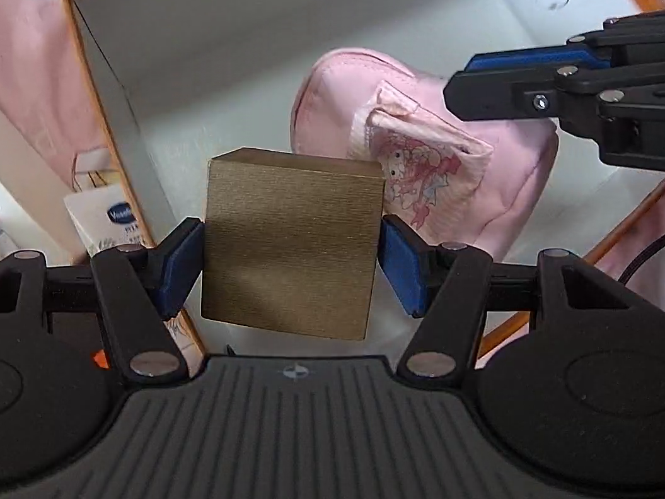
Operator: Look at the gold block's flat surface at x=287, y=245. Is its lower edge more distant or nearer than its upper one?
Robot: More distant.
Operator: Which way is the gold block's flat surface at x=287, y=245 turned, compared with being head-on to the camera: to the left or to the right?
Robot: To the left.
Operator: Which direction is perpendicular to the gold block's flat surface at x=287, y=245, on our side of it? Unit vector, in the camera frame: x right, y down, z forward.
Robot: (-0.10, 0.25, -0.96)
